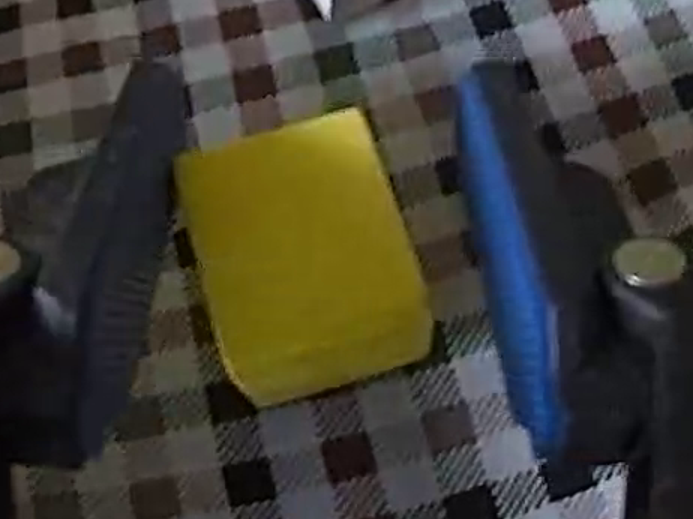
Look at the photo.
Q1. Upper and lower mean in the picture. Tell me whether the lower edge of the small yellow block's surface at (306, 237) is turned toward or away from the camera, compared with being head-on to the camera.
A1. toward the camera

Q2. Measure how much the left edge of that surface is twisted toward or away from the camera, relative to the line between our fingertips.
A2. 4° away from the camera

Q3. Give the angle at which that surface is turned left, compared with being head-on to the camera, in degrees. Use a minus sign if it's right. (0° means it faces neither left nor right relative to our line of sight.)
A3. 4

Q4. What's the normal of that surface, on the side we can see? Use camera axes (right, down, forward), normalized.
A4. x=-0.03, y=-0.18, z=-0.98

